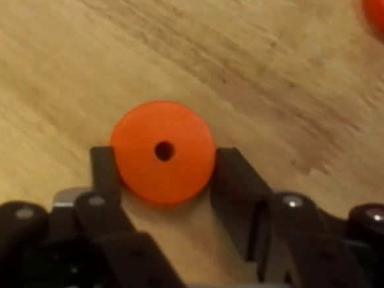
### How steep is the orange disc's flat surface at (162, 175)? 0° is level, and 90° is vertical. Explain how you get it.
Normal (right, down, forward): [0.19, -0.12, -0.98]
Up: [0.12, -0.10, -0.99]
Result: 4 degrees.

